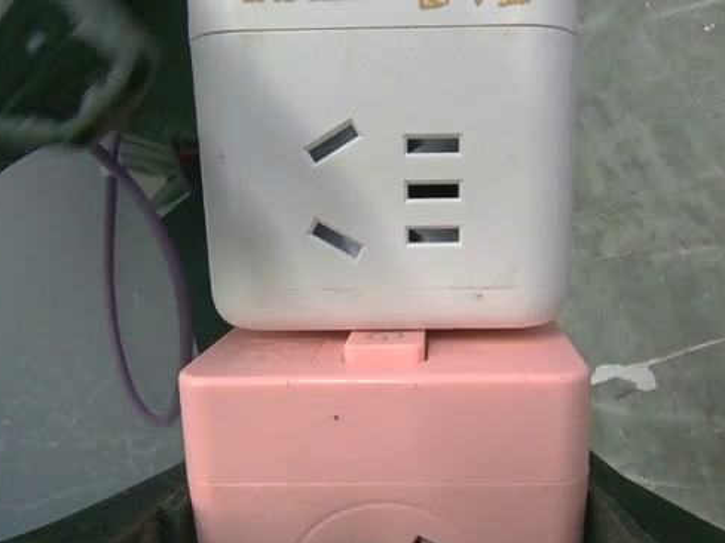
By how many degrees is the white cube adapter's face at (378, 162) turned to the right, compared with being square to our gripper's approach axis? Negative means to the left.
1

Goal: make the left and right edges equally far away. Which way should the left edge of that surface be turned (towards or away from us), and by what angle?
turn it towards us by 4 degrees

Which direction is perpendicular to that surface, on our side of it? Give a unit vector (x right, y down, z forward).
x=-0.09, y=0.07, z=-0.99

